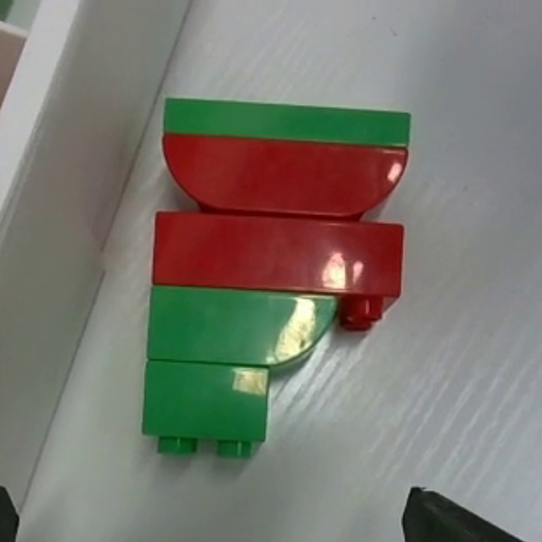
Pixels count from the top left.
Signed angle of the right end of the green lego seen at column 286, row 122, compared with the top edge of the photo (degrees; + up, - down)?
-4

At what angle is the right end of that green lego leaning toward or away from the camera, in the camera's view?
1 degree away from the camera

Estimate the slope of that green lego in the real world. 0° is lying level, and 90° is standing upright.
1 degree

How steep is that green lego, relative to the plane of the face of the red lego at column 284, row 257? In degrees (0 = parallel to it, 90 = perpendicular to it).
0 degrees

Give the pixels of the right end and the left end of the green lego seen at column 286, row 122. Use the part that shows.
column 410, row 130 and column 164, row 114

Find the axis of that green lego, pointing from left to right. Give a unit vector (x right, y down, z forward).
(1.00, 0.07, 0.01)

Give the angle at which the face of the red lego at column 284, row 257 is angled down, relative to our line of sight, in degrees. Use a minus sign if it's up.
-15

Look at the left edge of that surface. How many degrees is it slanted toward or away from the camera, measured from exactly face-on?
3 degrees toward the camera

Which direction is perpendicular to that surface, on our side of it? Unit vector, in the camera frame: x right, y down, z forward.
(0.03, -0.24, -0.97)

